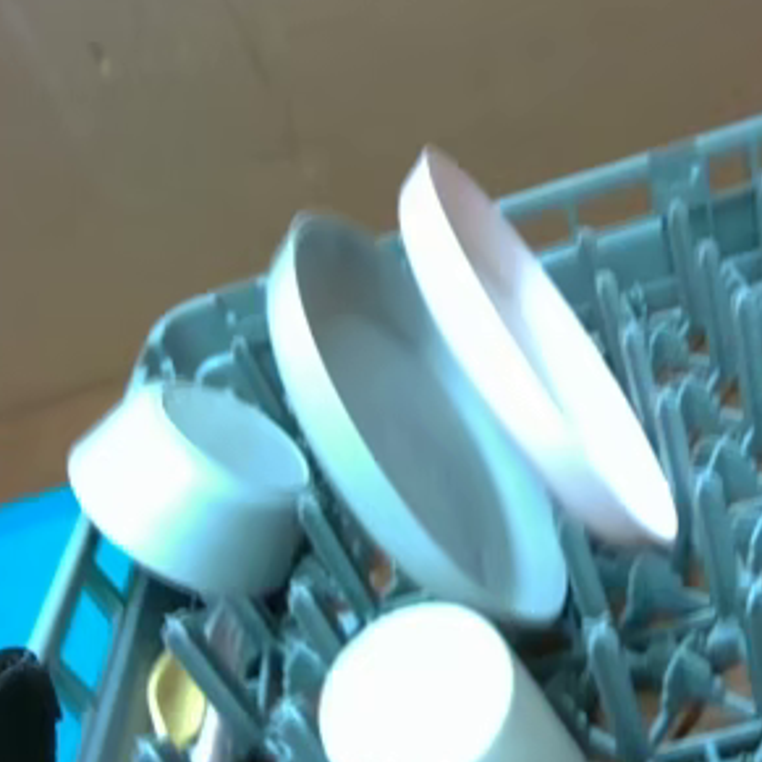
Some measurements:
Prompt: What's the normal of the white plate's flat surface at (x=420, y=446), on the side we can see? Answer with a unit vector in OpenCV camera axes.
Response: x=0.79, y=-0.55, z=-0.28

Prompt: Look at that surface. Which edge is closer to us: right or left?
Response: Left.

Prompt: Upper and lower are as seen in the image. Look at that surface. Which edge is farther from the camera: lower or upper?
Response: Upper.

